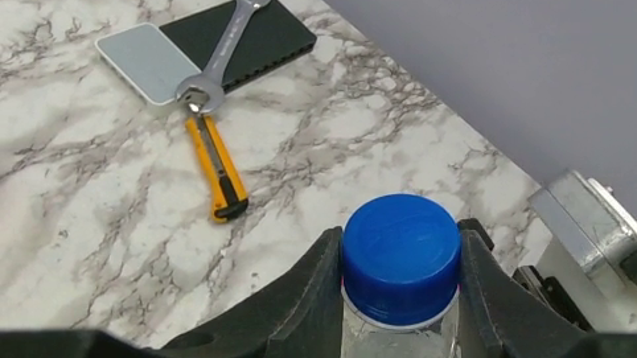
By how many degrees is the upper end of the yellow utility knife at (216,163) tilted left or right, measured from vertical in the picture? Left by 22°
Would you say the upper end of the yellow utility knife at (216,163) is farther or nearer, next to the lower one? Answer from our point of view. Farther
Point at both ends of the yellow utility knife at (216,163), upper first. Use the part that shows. (194,107) and (238,217)
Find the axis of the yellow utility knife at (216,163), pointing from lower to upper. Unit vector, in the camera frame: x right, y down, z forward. [-0.39, -0.82, 0.42]
